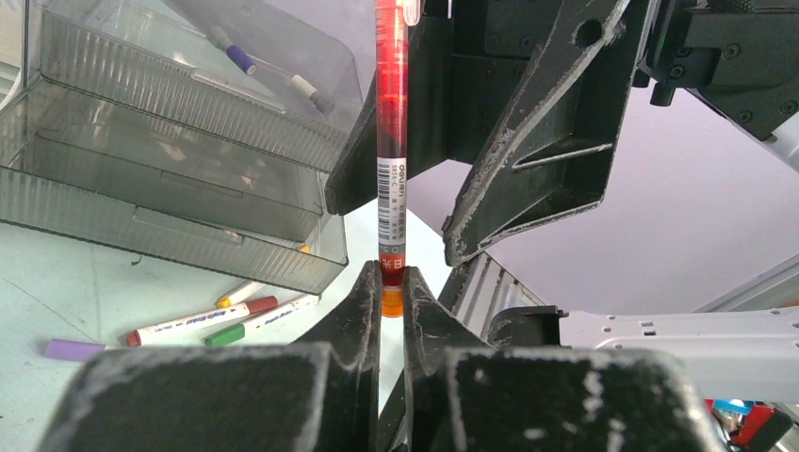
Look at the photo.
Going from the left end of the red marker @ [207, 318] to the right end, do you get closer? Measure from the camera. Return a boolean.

false

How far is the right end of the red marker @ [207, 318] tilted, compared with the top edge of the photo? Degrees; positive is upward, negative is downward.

14

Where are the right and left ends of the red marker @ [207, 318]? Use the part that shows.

[277, 301] and [126, 339]

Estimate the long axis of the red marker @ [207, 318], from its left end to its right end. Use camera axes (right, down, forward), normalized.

(0.65, -0.08, 0.76)

